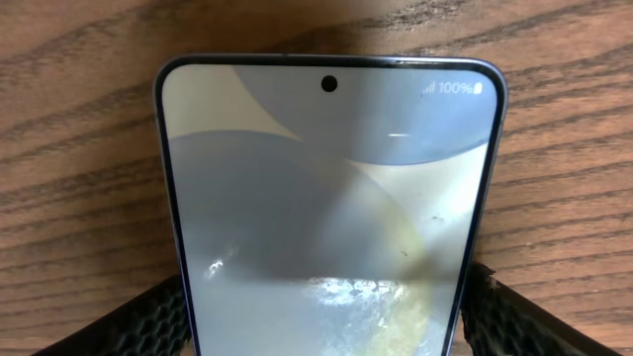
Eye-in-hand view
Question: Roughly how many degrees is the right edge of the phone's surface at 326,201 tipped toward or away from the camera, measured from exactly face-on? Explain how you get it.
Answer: Normal (right, down, forward): [0.00, 0.35, -0.94]
Result: 2 degrees away from the camera

